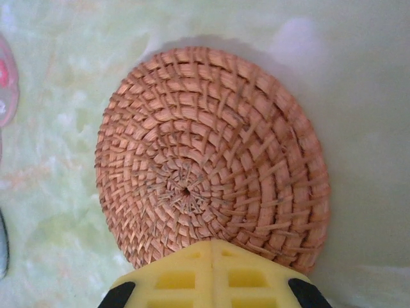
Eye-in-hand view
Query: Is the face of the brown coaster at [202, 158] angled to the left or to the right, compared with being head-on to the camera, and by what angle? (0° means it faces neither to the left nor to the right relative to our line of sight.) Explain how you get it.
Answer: Normal (right, down, forward): [-0.51, 0.13, -0.85]
Result: to the left by 31°
